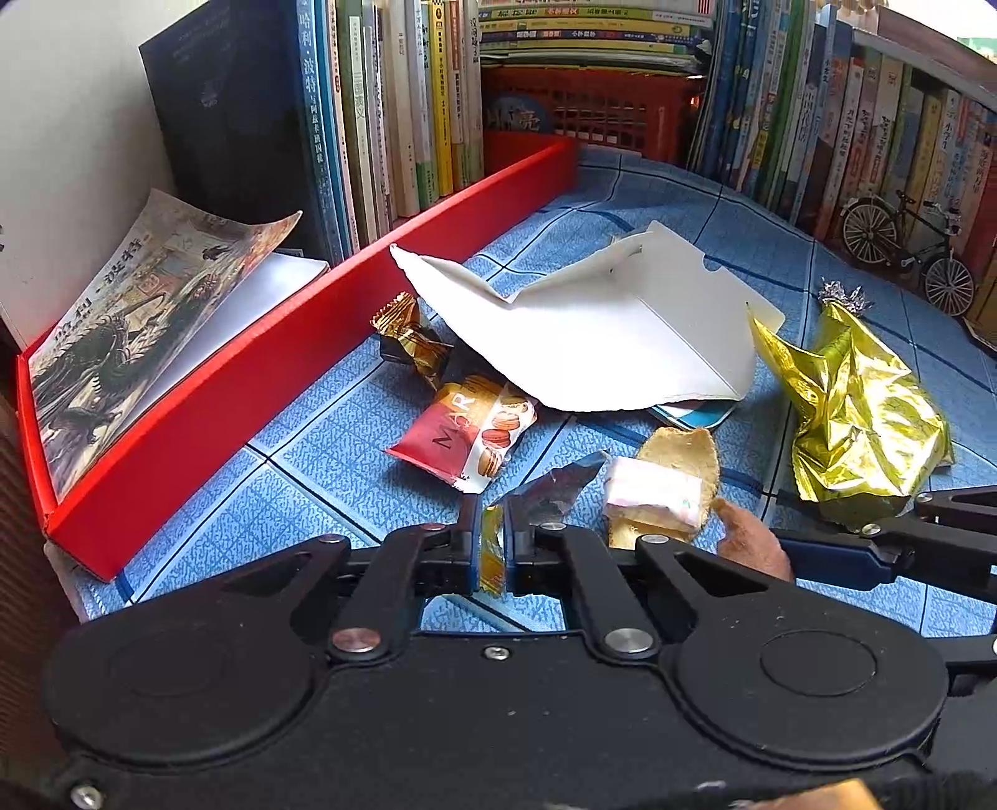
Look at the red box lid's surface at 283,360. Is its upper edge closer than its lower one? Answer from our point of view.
Yes.
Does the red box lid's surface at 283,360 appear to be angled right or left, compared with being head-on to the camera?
Right.
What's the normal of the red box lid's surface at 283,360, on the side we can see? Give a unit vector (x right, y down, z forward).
x=0.84, y=0.34, z=-0.43
